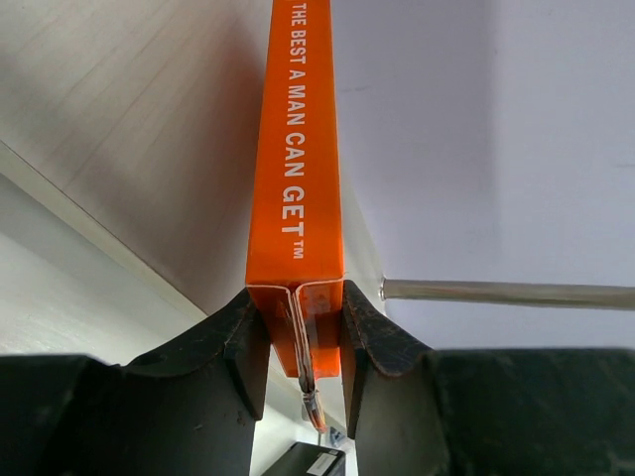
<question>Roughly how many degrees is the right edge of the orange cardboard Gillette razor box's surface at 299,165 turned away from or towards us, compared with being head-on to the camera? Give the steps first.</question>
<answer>Normal (right, down, forward): x=-0.05, y=-0.50, z=-0.86
Result: 7° towards</answer>
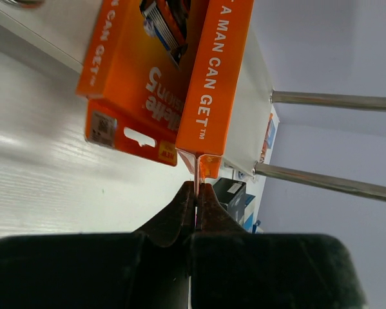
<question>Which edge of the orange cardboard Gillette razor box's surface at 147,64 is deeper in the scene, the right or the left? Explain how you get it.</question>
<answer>Normal (right, down, forward): x=0.83, y=0.14, z=-0.54
Result: right</answer>
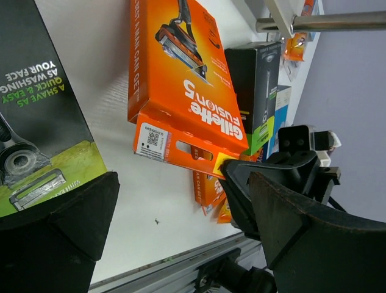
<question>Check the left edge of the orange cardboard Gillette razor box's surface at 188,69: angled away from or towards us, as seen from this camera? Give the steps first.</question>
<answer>Normal (right, down, forward): x=0.66, y=-0.45, z=-0.60
Result: towards</answer>
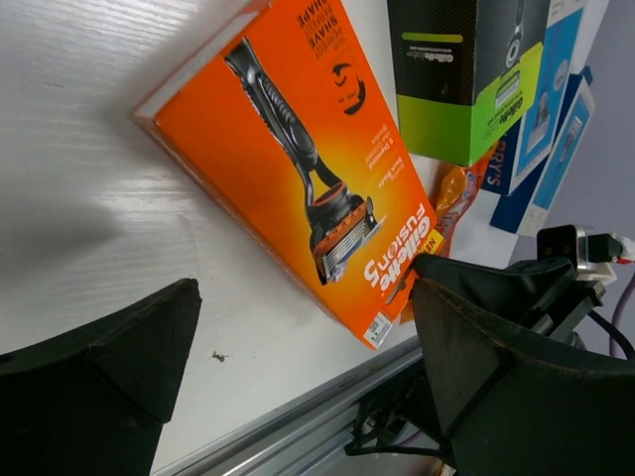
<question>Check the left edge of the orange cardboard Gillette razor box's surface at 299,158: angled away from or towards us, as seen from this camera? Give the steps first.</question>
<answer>Normal (right, down, forward): x=0.68, y=0.30, z=-0.68
Result: towards</answer>
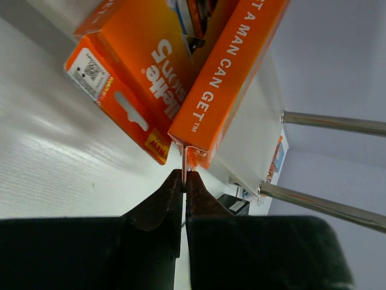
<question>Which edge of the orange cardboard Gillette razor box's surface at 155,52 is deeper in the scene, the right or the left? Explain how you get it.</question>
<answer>Normal (right, down, forward): x=0.79, y=0.20, z=-0.59
Result: right</answer>
